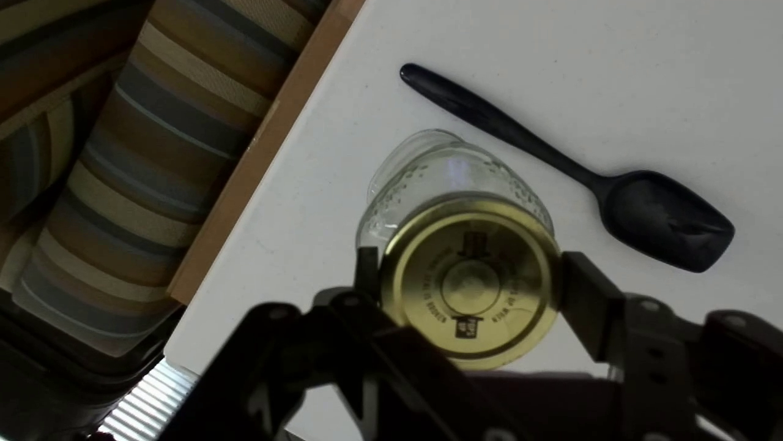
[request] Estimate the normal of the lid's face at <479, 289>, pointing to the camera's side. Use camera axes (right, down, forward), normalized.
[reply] (-0.02, 0.14, -0.99)
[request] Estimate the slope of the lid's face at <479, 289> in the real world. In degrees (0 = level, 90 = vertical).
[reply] 7°
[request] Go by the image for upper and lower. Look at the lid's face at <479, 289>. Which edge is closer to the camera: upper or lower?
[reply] upper
